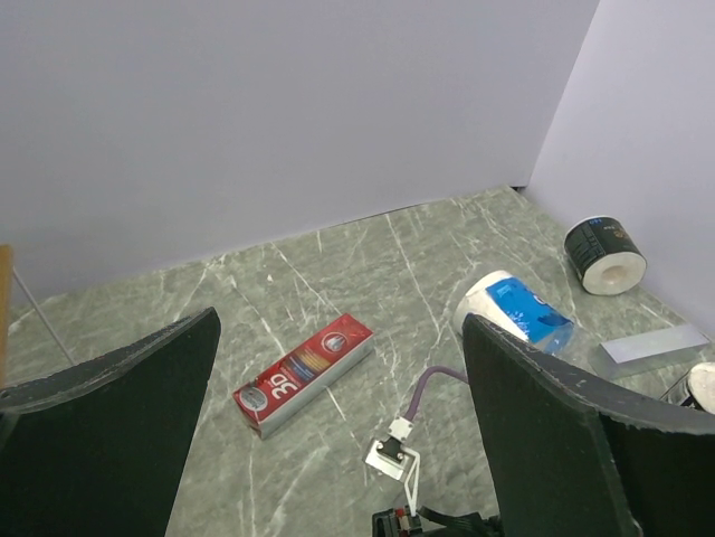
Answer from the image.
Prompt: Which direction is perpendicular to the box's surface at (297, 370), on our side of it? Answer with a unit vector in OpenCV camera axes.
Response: x=0.06, y=-0.72, z=-0.69

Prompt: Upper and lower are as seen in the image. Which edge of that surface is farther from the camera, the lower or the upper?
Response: Upper

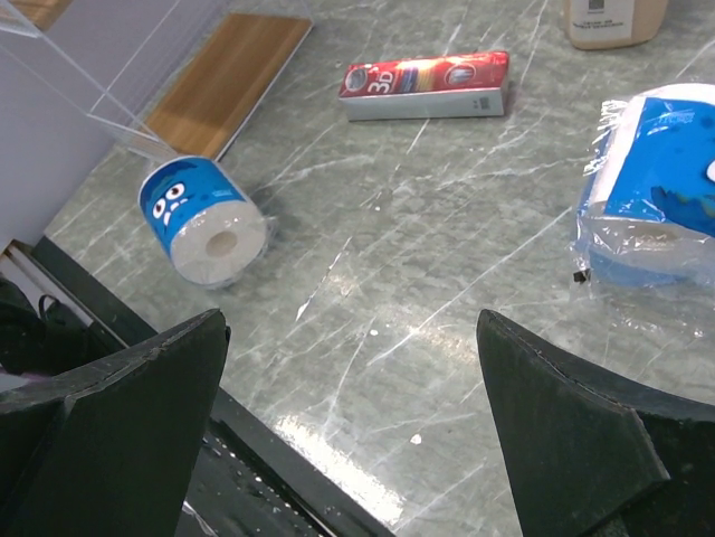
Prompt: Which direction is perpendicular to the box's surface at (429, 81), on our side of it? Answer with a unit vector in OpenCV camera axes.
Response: x=-0.38, y=-0.41, z=-0.83

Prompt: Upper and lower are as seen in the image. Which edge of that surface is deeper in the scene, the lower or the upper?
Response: Upper

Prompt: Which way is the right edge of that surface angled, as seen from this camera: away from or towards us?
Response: Towards

